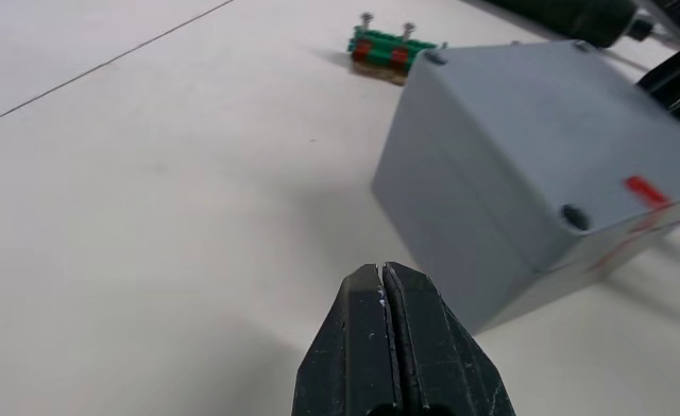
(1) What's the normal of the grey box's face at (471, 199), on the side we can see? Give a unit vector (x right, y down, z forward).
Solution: x=-0.87, y=0.16, z=-0.46
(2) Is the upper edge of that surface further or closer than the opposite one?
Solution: Closer
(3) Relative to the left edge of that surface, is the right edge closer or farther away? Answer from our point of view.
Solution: Closer
